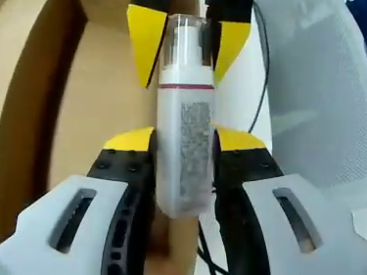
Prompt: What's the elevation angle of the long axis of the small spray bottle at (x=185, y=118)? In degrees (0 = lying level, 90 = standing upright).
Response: 14 degrees

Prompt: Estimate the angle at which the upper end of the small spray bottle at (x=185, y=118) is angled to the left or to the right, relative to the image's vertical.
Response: 1 degree to the right

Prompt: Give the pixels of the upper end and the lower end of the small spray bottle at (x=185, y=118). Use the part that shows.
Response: (x=187, y=15) and (x=182, y=218)

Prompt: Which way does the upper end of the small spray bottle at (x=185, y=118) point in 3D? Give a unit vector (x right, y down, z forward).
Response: [0.02, -0.99, -0.13]

